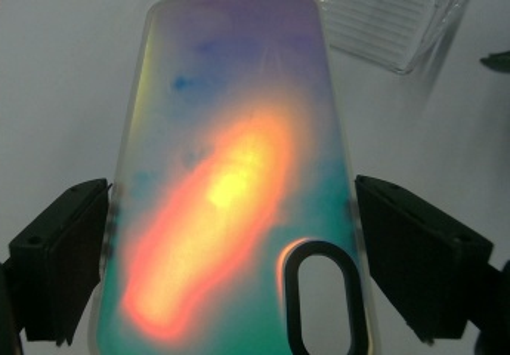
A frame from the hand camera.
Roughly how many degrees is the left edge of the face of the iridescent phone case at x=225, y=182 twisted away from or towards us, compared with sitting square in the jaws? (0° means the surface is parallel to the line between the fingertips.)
5° away.

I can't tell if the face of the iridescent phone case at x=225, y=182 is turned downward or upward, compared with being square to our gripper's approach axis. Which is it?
Up.

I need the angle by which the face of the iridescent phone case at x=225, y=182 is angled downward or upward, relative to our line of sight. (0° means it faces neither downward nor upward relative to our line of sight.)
25° up.

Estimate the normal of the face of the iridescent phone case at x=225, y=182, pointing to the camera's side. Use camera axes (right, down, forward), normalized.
(0.08, -0.44, -0.89)

